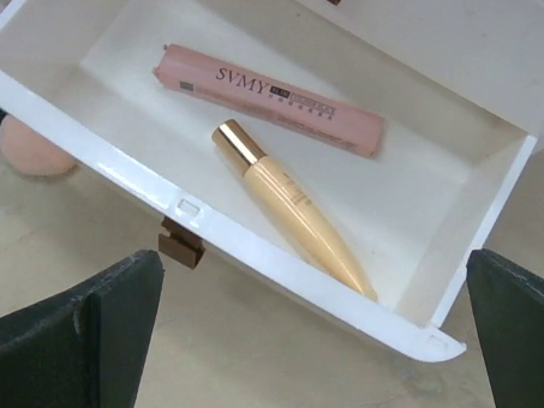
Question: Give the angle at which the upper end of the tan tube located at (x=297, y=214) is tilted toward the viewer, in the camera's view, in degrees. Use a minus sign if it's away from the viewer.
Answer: -6

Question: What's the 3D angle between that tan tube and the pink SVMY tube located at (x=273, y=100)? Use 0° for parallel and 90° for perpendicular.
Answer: 29 deg

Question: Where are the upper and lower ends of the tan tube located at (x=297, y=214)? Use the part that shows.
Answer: (x=219, y=126) and (x=374, y=301)

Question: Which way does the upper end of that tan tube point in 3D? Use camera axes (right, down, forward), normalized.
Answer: x=-0.65, y=-0.74, z=0.14

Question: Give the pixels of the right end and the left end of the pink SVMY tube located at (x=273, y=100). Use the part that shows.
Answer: (x=381, y=139) and (x=158, y=58)

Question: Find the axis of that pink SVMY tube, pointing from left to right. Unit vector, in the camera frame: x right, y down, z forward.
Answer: x=0.94, y=0.33, z=-0.05

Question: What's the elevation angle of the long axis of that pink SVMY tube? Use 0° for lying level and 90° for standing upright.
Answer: 1 deg

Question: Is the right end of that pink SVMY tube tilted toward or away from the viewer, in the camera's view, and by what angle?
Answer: toward by 7 deg

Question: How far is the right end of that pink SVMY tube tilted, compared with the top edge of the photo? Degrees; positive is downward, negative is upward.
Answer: 20

